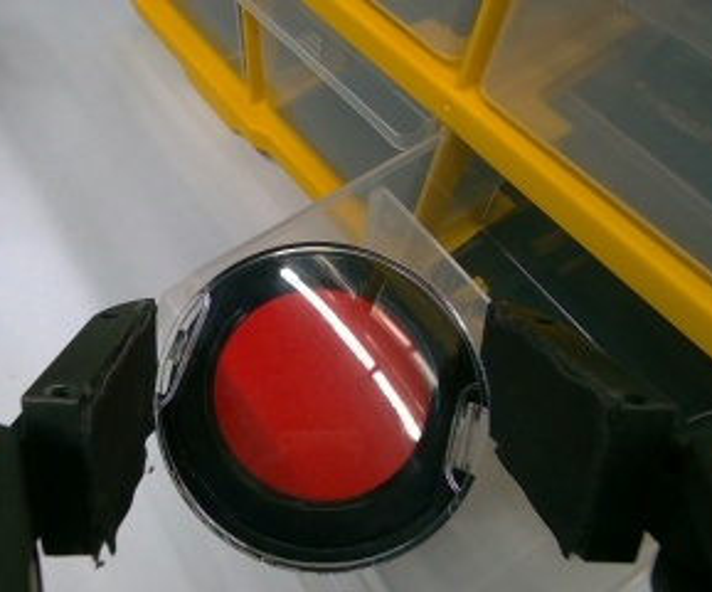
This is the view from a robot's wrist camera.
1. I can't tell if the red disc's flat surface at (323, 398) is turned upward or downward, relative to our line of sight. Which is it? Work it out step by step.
Normal (right, down, forward): x=0.08, y=-0.32, z=-0.94
Result: Upward
